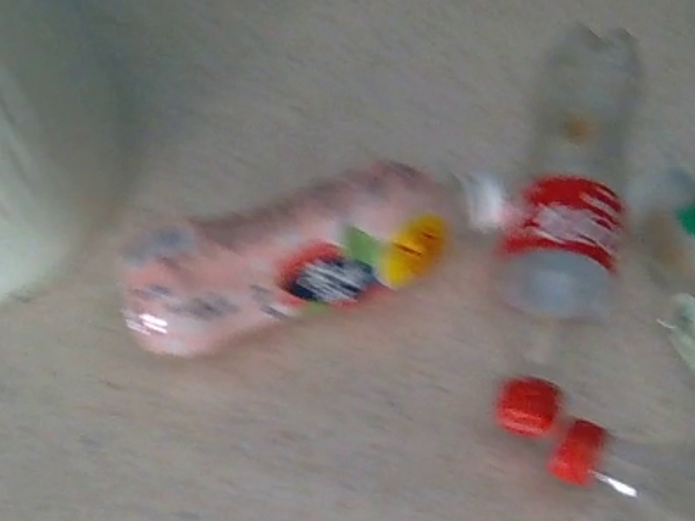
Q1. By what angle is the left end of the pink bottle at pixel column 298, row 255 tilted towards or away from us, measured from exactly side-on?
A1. Towards by 3 deg.

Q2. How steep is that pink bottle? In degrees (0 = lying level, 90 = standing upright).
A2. 3 deg.

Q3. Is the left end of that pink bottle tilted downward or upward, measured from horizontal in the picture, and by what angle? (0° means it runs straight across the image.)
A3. Down by 19 deg.

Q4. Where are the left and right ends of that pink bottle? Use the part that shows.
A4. column 123, row 317 and column 476, row 193

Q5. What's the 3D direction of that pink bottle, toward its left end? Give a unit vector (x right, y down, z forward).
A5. x=-0.94, y=0.32, z=-0.10

